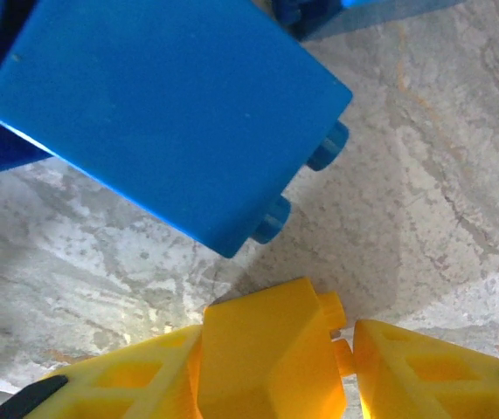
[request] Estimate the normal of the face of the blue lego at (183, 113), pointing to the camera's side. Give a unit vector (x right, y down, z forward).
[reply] (0.08, 0.28, -0.96)
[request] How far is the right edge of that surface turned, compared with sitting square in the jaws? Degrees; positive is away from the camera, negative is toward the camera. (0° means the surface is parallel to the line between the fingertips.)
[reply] 10
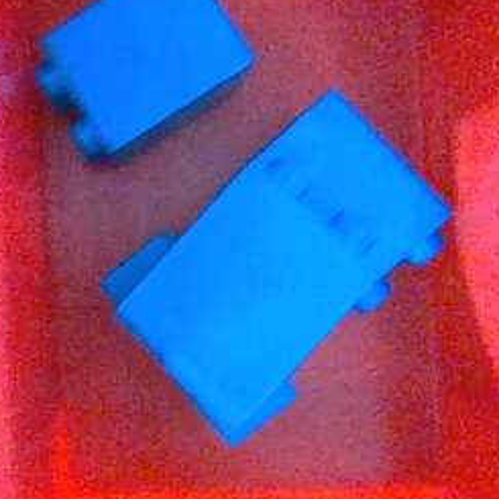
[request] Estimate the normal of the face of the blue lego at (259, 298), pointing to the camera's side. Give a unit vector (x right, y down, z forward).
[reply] (0.14, -0.01, -0.99)
